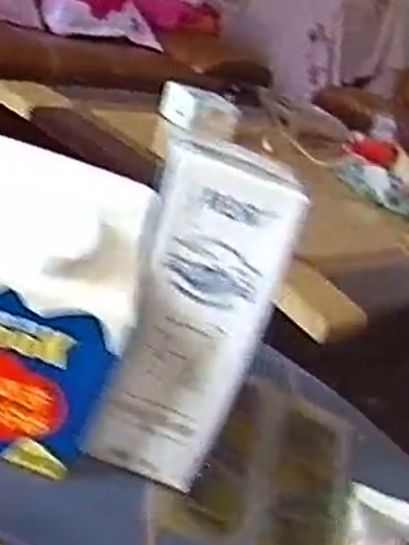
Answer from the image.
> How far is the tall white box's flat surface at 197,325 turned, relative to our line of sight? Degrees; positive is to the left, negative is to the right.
-3
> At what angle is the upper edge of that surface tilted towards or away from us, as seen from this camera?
Towards us by 25 deg
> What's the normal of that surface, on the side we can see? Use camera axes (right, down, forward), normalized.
x=0.06, y=0.36, z=-0.93
